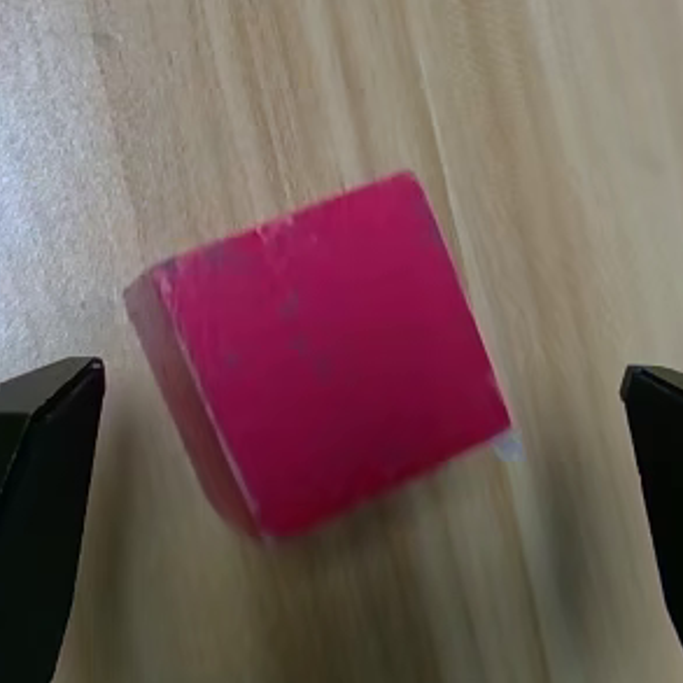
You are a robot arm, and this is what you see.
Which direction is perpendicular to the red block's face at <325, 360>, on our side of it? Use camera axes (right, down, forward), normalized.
[0.31, -0.09, -0.95]

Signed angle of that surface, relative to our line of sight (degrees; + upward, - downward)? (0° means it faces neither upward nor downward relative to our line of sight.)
4

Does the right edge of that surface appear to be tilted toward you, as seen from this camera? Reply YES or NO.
NO

